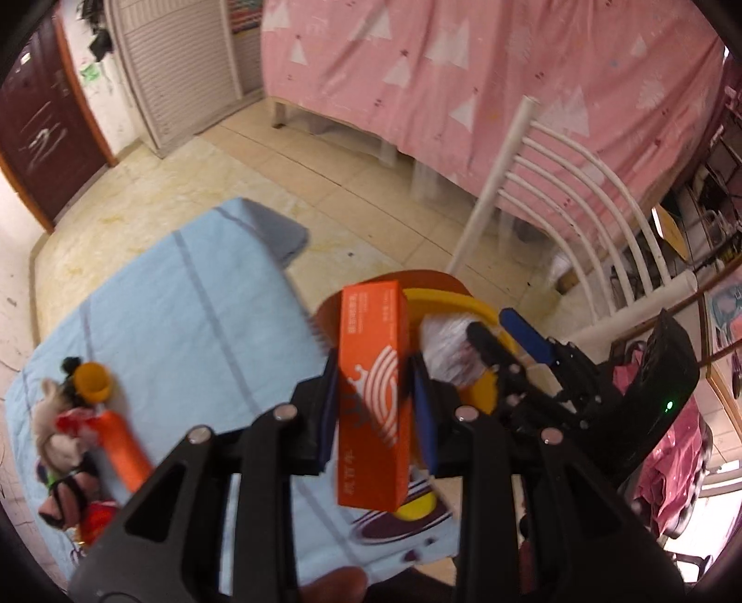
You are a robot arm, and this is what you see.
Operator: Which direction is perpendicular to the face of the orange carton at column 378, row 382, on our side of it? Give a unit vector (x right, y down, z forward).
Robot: (-0.25, -0.32, -0.91)
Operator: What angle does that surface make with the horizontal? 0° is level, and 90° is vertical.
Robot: 19 degrees.
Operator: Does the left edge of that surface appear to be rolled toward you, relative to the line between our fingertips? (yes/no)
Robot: No.
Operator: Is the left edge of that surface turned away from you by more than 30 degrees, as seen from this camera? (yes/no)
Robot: No.
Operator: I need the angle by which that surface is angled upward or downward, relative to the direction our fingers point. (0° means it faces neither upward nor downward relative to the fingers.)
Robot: Up by 36 degrees.
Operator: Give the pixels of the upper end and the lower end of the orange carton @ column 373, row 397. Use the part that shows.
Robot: column 372, row 281 and column 374, row 511
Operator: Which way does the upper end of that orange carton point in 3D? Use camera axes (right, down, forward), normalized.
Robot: (0.00, -0.95, 0.31)
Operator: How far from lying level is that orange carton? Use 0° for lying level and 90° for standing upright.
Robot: 7 degrees.
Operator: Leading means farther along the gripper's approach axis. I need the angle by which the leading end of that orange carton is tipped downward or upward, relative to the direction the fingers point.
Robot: Up by 55 degrees.
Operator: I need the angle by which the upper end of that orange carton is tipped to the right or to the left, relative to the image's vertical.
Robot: 0 degrees.
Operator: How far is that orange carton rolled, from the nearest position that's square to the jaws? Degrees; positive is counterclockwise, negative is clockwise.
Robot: 1
